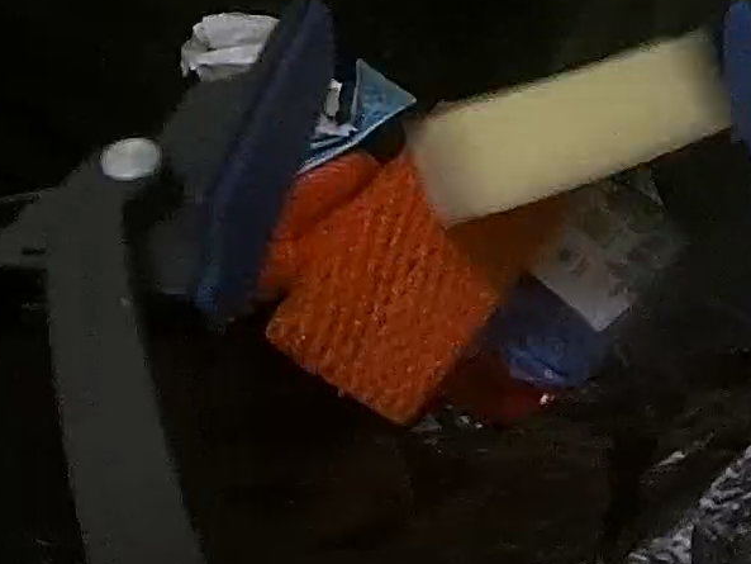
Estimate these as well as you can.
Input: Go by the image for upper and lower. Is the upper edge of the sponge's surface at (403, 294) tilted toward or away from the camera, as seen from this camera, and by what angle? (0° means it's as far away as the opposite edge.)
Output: 14° away.
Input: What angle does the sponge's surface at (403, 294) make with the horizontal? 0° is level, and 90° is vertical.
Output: 20°.
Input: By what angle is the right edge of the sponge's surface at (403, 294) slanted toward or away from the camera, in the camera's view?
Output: 5° away.
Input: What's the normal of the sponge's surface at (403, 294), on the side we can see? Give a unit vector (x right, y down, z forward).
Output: [0.05, -0.25, -0.97]
